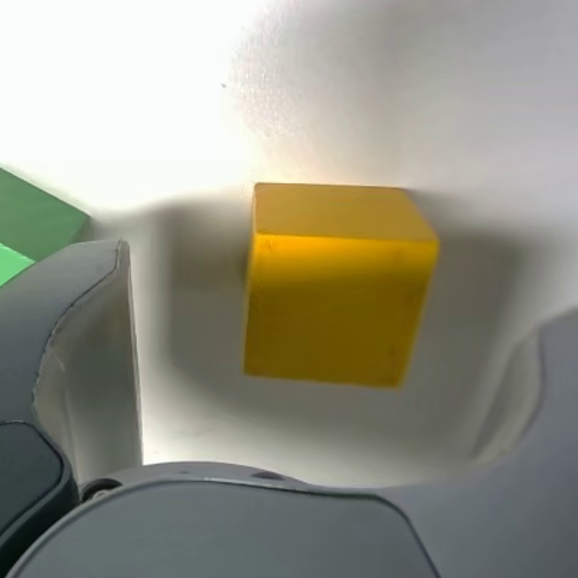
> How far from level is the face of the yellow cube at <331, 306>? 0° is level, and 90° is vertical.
4 degrees
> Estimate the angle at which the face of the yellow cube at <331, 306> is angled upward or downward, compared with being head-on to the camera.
Downward by 26 degrees
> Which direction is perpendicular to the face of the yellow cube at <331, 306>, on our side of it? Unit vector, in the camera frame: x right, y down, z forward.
x=0.07, y=0.41, z=-0.91
